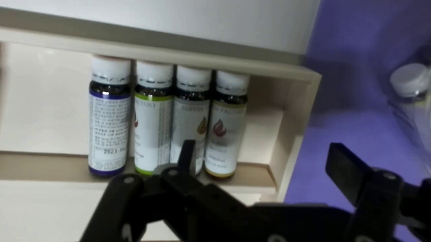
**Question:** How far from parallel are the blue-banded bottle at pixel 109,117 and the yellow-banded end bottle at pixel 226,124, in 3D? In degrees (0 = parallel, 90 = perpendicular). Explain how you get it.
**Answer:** Ends: upper 113,57; lower 105,177
Axis, lower to upper (right, down, forward): x=0.18, y=-0.94, z=-0.28
Other ends: upper 234,72; lower 218,177
Other axis, lower to upper: x=0.12, y=-0.92, z=-0.36
Result: 6°.

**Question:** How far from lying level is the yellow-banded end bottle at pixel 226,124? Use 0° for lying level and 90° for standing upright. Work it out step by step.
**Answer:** Ends: lower 218,177; upper 234,72
Axis, upper to lower (right, down, forward): x=-0.12, y=0.92, z=0.36
Up: x=0.13, y=0.39, z=-0.91
Result: 0°.

